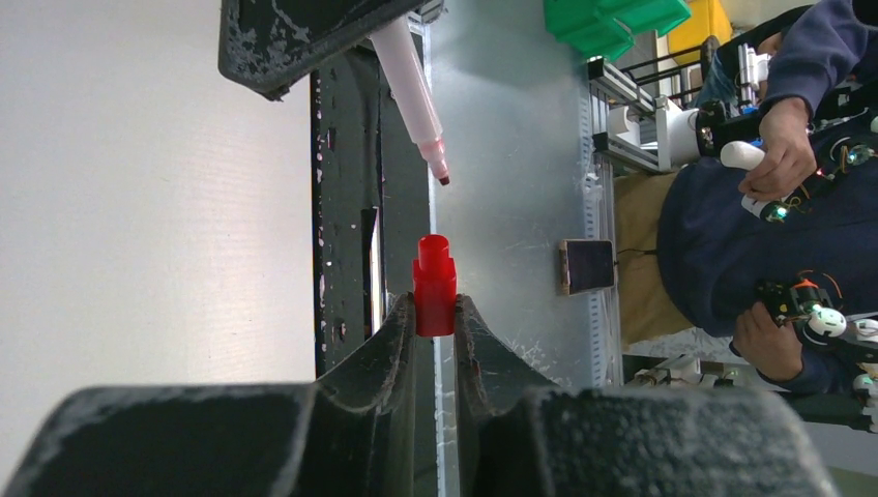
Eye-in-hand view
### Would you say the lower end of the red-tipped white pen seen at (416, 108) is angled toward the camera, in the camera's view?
no

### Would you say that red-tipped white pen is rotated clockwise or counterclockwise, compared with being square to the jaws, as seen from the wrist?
counterclockwise

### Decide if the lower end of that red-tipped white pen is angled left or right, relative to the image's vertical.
right

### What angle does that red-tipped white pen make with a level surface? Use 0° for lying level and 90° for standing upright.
11 deg

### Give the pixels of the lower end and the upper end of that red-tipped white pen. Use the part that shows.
(446, 184) and (384, 23)

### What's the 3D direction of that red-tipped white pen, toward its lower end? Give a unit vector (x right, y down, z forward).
(0.33, 0.76, 0.56)

